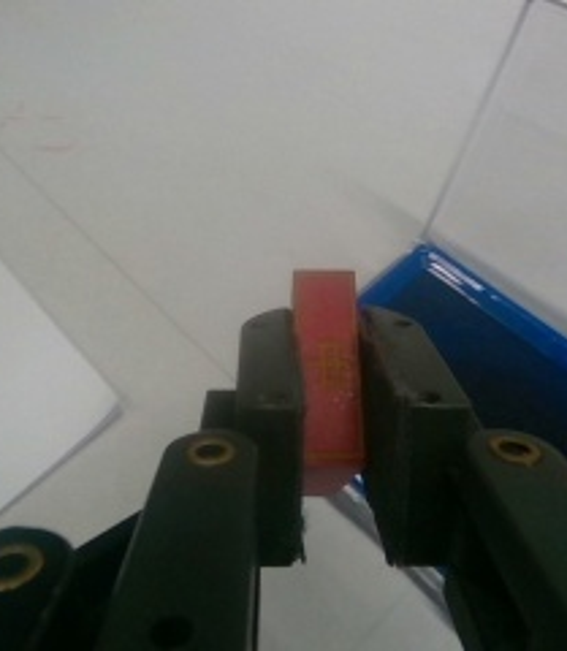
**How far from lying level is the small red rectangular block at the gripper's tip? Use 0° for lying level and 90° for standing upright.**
4 degrees.

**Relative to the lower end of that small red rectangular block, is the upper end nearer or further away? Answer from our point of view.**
Further away.

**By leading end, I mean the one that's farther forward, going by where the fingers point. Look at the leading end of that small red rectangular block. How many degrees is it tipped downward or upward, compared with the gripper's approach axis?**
43 degrees up.

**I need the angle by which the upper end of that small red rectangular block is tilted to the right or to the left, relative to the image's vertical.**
4 degrees left.

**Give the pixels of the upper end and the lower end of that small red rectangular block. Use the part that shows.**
<321, 270> and <337, 493>

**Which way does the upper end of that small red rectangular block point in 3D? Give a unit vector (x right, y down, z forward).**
(-0.03, -0.88, 0.48)

